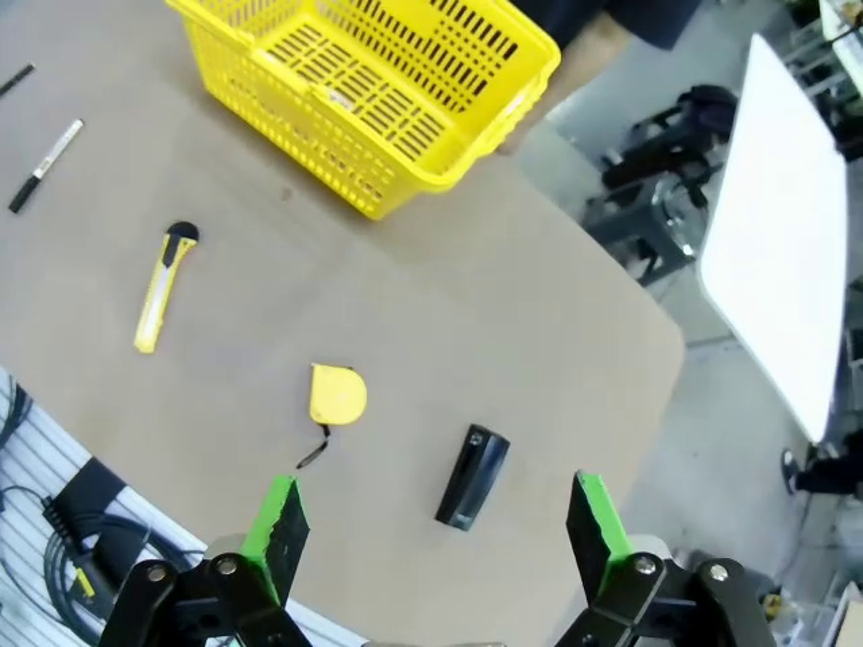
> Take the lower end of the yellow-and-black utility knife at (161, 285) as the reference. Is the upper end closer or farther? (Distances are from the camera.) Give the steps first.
Ends: upper (184, 220); lower (141, 352)
Axis, lower to upper (right, down, forward): x=0.21, y=-0.95, z=0.23
Result: farther
